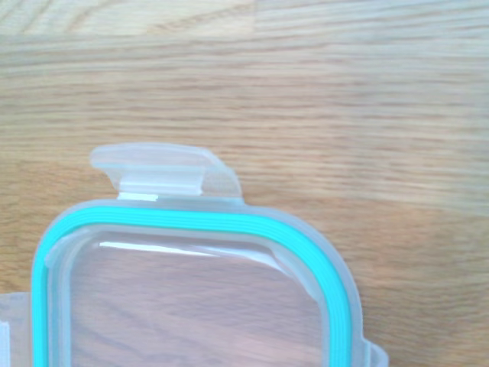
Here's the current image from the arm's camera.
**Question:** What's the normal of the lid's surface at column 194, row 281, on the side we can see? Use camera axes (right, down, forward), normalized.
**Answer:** (-0.33, 0.03, -0.94)

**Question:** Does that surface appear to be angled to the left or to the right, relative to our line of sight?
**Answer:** to the left

